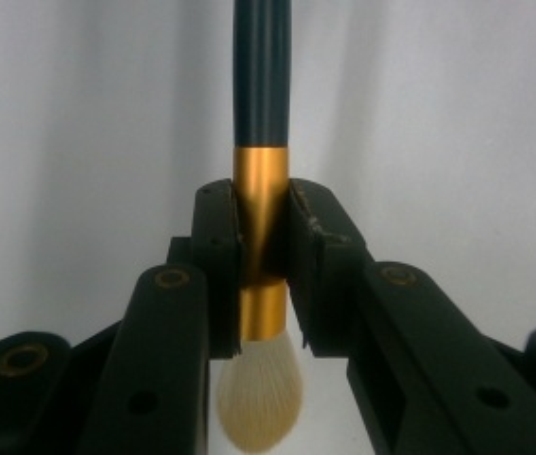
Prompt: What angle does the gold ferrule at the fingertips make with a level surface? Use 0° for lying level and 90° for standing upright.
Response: 8°.

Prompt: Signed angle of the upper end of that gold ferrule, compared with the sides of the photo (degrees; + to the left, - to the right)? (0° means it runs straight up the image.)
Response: 1

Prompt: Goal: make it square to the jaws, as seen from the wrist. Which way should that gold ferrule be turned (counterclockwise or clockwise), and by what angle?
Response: Turn it 3° CW.

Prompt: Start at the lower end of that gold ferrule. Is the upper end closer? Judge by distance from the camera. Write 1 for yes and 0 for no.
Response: 1

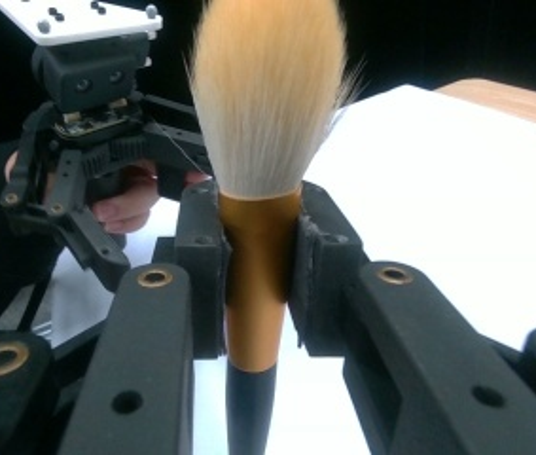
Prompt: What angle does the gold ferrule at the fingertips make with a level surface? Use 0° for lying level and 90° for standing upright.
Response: 74°.

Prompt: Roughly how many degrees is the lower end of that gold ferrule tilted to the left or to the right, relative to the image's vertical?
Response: 3° left.

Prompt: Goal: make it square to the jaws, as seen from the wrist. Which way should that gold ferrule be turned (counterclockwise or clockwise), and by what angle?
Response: 0°.

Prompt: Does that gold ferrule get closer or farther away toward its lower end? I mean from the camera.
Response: Farther away.

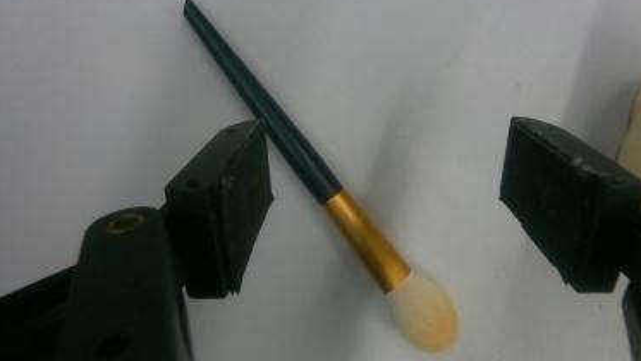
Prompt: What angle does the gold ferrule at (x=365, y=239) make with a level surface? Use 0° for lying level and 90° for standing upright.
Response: 1°.

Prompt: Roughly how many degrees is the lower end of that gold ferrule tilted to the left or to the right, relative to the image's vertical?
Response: 37° right.

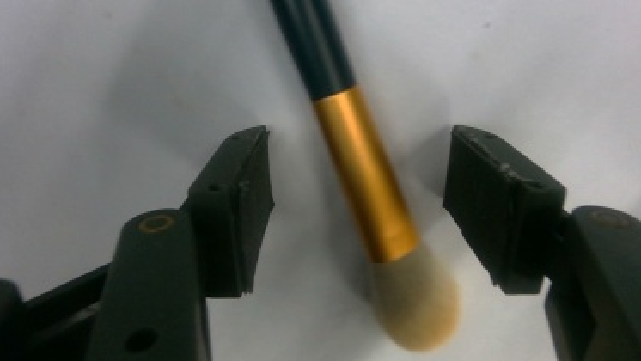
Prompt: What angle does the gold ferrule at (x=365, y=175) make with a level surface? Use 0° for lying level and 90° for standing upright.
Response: 2°.

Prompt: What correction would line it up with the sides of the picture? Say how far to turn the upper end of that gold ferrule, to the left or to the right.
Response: Turn it 20° right.

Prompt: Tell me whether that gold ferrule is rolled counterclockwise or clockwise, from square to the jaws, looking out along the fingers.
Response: CCW.

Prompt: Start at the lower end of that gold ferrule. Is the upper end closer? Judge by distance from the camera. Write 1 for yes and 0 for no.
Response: 1

